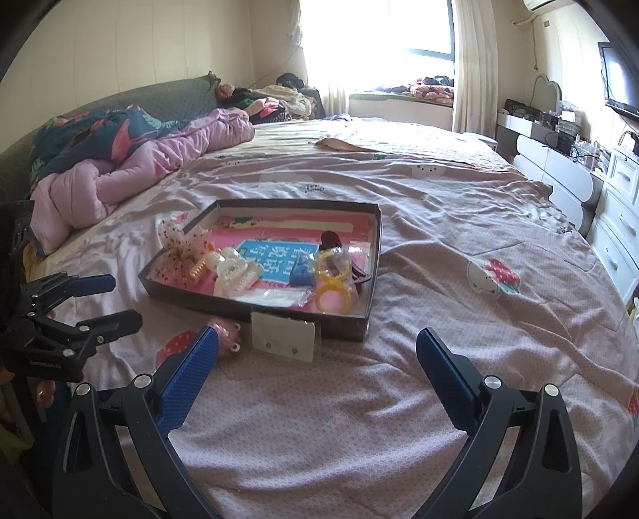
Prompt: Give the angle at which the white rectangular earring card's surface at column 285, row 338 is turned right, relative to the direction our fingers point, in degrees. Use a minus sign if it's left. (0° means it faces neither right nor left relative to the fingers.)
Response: -17

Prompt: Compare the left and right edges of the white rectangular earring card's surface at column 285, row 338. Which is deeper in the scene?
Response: left

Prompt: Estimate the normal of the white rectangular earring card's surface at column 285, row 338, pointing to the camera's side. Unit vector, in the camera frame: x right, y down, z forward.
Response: [-0.27, 0.03, -0.96]

